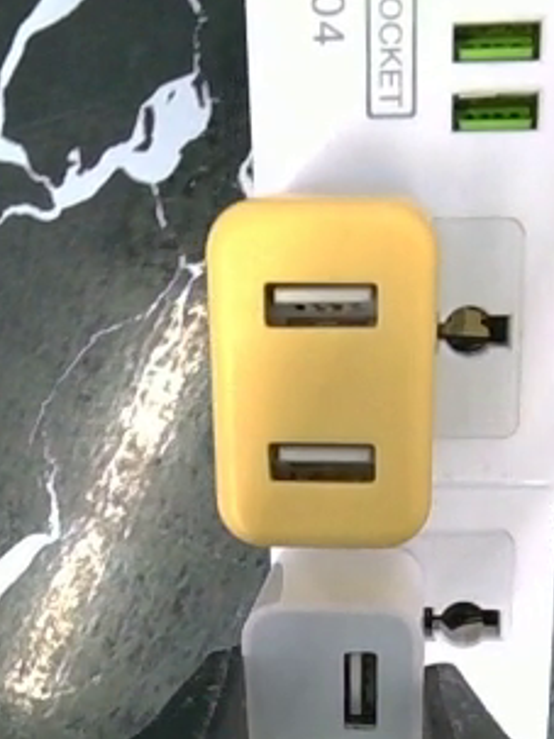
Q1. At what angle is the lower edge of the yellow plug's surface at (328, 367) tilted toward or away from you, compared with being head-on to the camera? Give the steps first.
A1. Normal (right, down, forward): (-0.08, 0.14, -0.99)
Result: 8 degrees away from me

